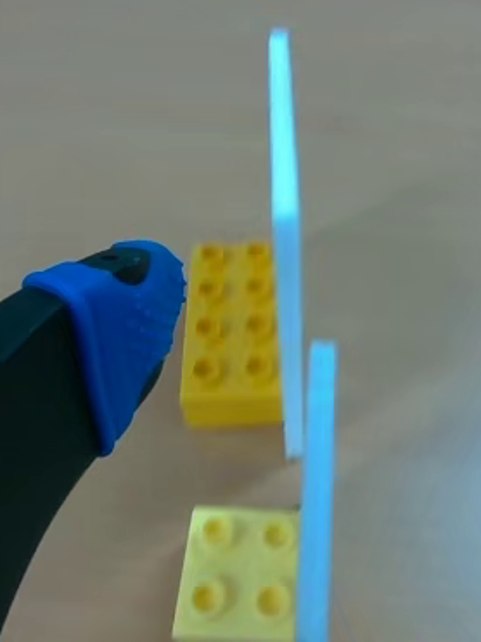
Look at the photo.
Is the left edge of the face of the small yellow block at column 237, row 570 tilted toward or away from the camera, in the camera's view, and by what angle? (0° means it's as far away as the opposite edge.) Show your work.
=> Normal (right, down, forward): [-0.05, -0.60, -0.79]
Result: 4° away.
